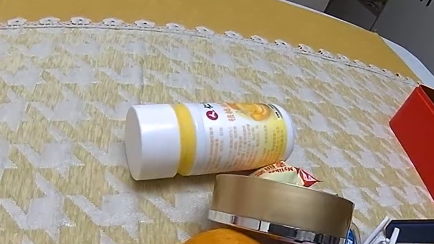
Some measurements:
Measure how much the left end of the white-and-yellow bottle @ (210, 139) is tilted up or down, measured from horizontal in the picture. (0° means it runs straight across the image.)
5° down

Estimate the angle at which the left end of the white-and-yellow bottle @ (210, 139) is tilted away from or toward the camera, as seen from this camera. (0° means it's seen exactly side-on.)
27° toward

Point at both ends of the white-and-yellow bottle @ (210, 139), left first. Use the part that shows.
(125, 148) and (295, 132)

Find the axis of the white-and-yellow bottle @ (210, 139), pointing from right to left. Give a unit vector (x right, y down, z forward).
[-0.89, 0.06, -0.45]

